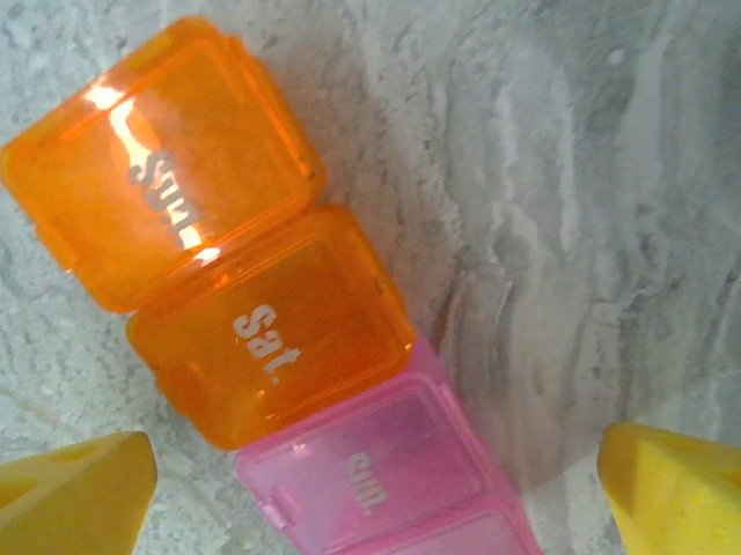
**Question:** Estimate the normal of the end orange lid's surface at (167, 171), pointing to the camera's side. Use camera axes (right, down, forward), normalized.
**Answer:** (0.03, 0.29, -0.96)

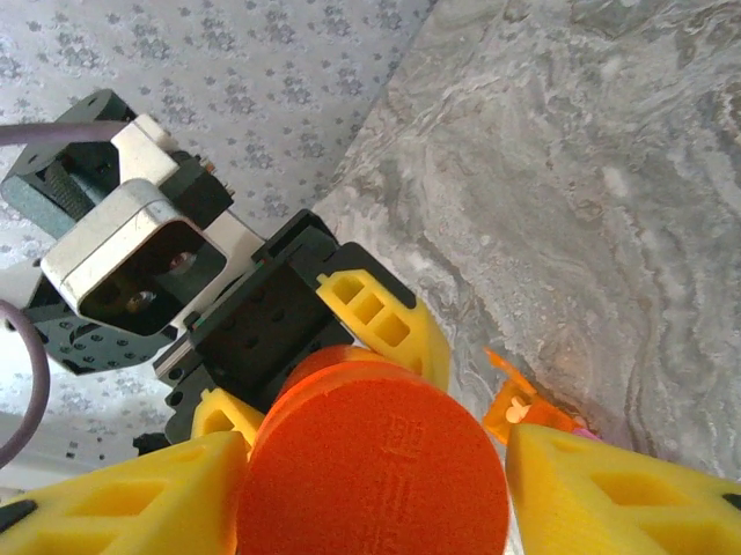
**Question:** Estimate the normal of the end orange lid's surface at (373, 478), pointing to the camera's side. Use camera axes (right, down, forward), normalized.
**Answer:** (0.13, -0.07, -0.99)

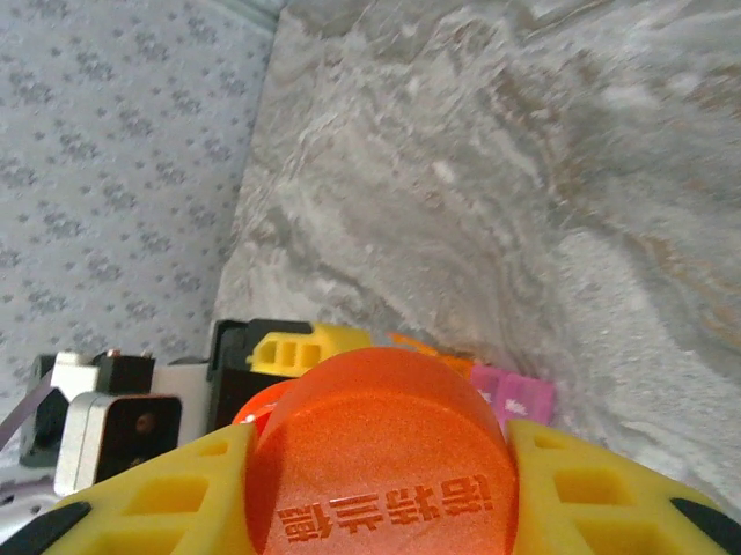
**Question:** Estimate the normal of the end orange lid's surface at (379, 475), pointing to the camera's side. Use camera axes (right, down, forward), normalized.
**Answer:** (-0.03, 0.18, -0.98)

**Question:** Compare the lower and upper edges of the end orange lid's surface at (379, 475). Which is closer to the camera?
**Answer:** the upper edge

